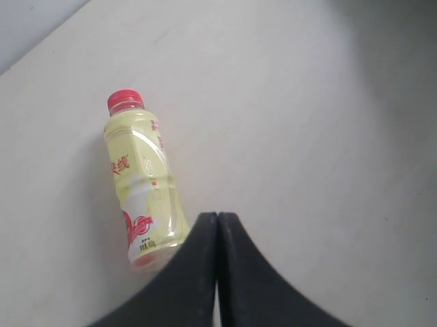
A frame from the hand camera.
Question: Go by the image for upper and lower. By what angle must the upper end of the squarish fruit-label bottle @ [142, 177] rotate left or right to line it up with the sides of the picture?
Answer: Turn it right by 14 degrees.

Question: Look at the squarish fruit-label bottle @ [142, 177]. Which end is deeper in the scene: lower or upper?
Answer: Upper.

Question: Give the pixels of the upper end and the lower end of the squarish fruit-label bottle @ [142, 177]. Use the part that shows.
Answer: [121, 90] and [164, 267]

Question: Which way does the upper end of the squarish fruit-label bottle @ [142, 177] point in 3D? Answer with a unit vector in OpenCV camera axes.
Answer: x=-0.31, y=-0.89, z=0.35

